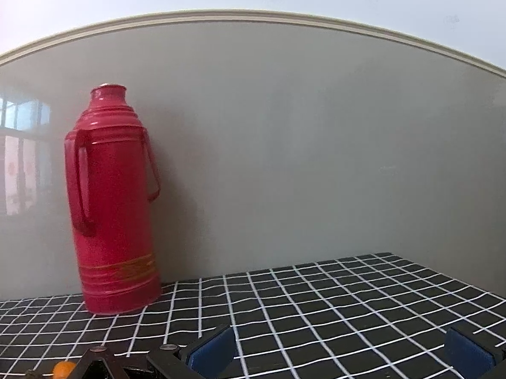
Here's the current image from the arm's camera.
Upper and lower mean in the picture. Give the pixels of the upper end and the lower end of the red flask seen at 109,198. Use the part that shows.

112,84 and 126,312

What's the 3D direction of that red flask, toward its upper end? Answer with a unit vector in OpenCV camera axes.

x=-0.03, y=-1.00, z=-0.04

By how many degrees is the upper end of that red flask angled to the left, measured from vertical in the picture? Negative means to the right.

3

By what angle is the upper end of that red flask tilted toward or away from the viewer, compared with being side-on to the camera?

toward the viewer by 2 degrees

